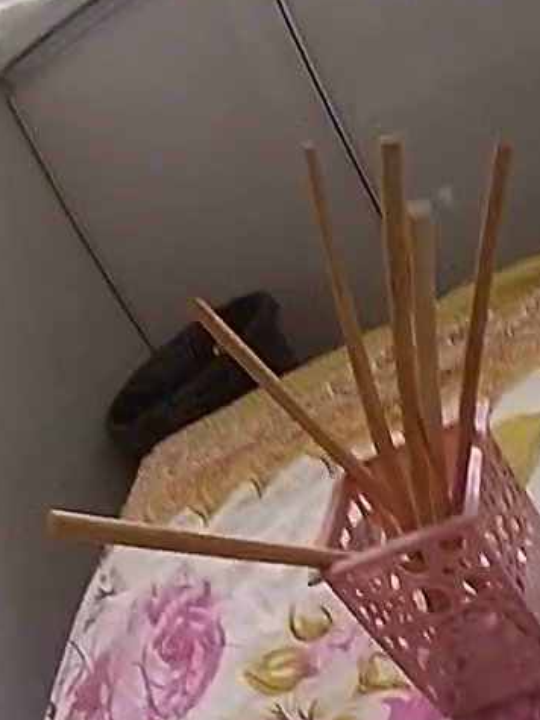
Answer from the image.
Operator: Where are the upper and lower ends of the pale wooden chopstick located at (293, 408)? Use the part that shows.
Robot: (192, 301) and (398, 512)
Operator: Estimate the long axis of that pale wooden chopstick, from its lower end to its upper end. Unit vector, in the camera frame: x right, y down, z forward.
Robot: [-0.67, -0.65, 0.35]
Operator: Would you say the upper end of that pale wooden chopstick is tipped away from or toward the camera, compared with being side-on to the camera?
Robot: Away from the camera.
